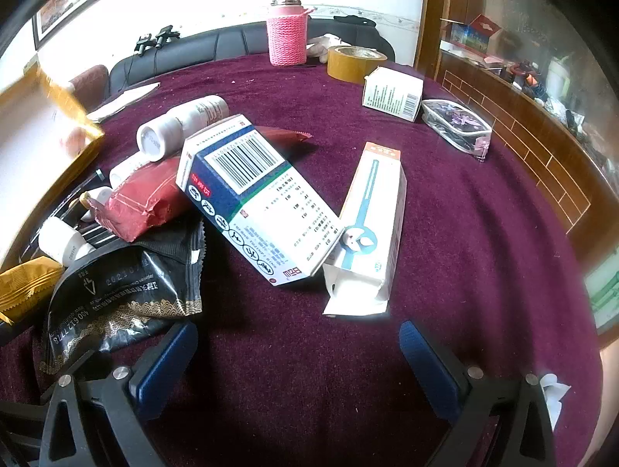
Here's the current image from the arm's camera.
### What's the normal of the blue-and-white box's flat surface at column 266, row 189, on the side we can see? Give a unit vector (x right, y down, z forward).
x=0.54, y=-0.28, z=-0.79

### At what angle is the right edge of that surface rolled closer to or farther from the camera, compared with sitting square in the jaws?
Farther by 30°.

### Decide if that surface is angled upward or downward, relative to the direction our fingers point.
Up.

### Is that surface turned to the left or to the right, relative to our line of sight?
Right.

